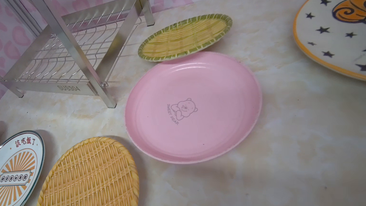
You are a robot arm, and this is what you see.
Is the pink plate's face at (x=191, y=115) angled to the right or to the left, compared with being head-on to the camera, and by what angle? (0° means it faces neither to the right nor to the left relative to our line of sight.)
Left by 4 degrees.
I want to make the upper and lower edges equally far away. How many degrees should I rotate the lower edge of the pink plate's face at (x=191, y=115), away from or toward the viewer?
Turn it away from the viewer by 33 degrees.
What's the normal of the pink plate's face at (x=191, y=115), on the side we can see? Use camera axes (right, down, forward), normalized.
(-0.10, -0.60, -0.79)
